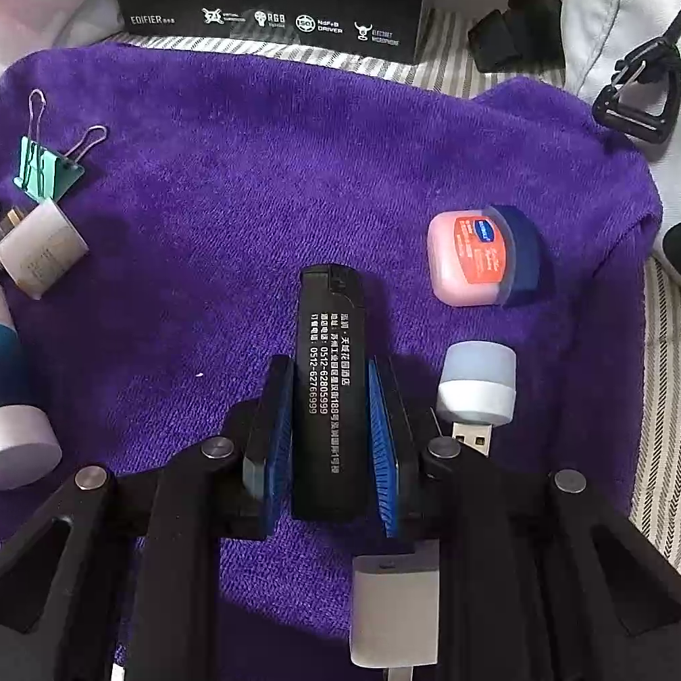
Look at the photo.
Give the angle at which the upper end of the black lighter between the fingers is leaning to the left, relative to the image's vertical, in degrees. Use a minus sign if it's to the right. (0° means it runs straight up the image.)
1
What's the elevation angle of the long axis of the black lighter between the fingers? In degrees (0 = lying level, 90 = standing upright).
1°
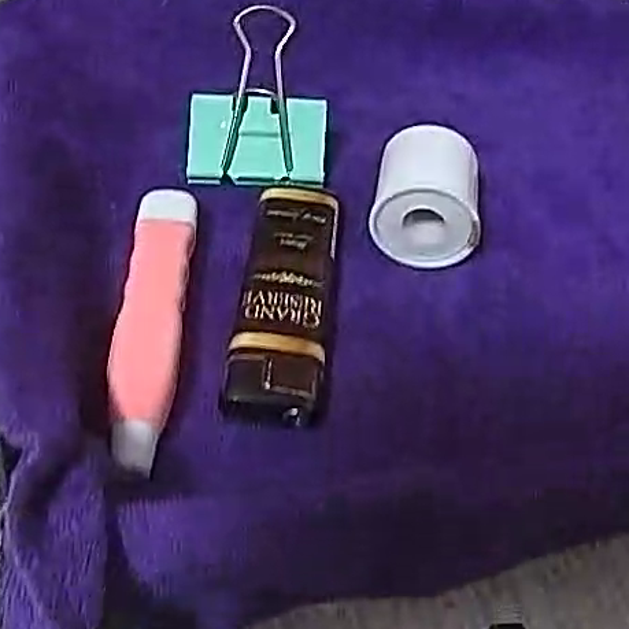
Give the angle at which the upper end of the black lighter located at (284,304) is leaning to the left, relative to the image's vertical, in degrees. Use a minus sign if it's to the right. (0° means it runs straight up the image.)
-7
